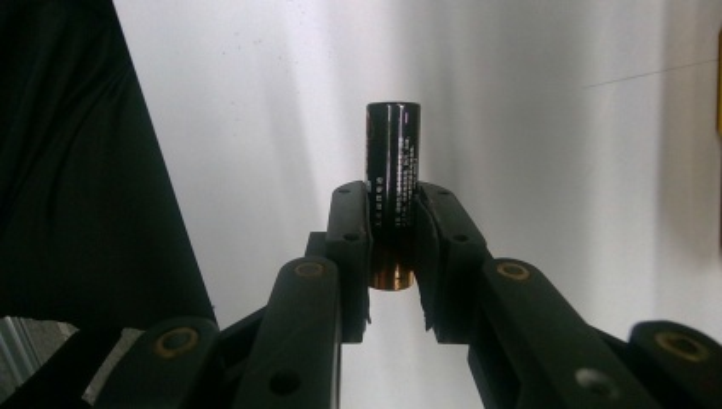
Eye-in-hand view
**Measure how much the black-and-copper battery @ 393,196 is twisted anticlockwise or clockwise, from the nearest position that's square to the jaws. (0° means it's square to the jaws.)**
anticlockwise by 1 degree

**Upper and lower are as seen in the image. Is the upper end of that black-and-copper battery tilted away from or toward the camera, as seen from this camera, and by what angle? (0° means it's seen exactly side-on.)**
toward by 7 degrees

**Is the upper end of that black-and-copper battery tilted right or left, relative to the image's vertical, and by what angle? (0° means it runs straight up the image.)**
0 degrees

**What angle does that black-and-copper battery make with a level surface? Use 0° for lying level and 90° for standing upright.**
6 degrees

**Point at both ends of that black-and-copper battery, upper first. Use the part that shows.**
394,102 and 393,289

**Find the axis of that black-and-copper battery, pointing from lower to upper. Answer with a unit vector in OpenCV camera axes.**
(0.00, -0.99, -0.13)

